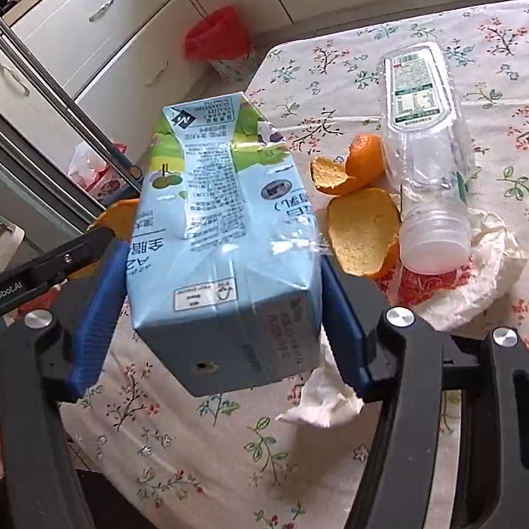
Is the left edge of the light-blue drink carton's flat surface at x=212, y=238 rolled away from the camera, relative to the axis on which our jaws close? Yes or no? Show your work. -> Normal (right, down, forward): [-0.15, -0.69, -0.71]
Line between the fingertips: [0.99, -0.02, 0.12]
Result: yes
